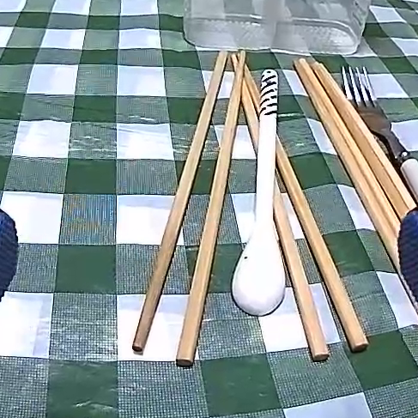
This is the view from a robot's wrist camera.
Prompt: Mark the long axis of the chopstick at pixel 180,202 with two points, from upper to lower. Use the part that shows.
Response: 224,51 and 136,352

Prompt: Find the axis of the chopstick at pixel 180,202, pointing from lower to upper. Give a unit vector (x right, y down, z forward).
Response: x=0.16, y=-0.71, z=0.69

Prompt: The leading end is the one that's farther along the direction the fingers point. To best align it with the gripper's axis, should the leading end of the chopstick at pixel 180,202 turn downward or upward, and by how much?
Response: turn it 15° downward

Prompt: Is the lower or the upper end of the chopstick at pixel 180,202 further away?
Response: the upper end

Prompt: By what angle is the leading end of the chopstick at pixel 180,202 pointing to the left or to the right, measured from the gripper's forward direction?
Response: 10° to the right

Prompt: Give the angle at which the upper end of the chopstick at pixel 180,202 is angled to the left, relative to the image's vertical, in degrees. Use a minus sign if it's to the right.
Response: -16

